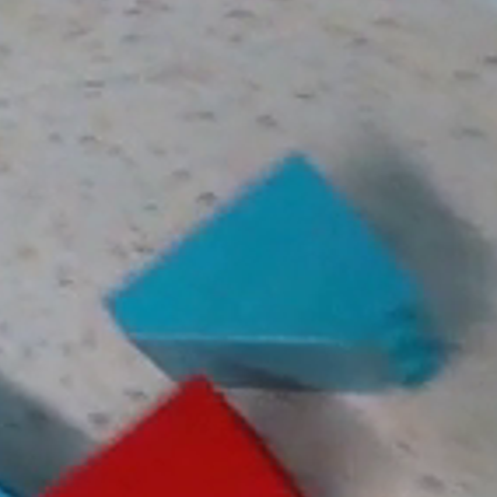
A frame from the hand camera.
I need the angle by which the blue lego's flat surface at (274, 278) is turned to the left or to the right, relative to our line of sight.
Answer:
Left by 17°
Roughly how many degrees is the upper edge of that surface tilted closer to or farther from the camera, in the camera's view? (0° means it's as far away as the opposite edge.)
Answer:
Farther by 23°
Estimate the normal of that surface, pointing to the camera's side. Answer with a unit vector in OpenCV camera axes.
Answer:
[-0.29, -0.40, -0.87]
